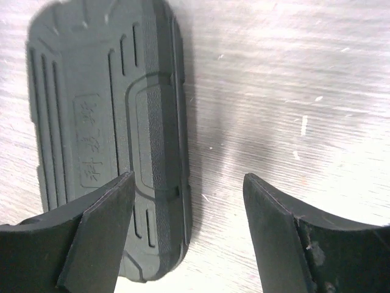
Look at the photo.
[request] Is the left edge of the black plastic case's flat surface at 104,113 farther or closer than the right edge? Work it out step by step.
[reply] Normal (right, down, forward): [-0.31, 0.09, -0.95]
Result: farther
